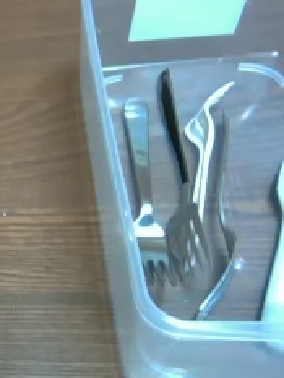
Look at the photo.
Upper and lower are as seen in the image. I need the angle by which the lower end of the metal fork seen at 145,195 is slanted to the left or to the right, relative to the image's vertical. 7° right.
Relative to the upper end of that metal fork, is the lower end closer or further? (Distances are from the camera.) Closer.
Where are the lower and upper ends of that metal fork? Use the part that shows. 156,286 and 133,99
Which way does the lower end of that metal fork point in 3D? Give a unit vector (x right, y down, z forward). x=0.11, y=0.74, z=-0.66
